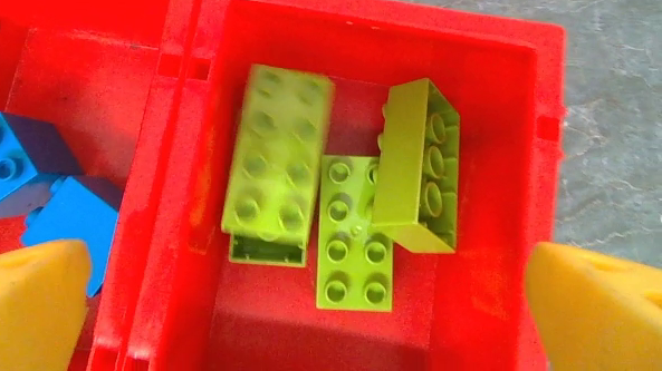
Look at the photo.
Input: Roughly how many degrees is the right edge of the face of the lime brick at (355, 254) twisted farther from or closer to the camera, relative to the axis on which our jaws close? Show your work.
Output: Normal (right, down, forward): x=0.04, y=0.05, z=-1.00
Line between the fingertips: x=1.00, y=-0.01, z=0.05
Result: Closer to the camera by 1 degree
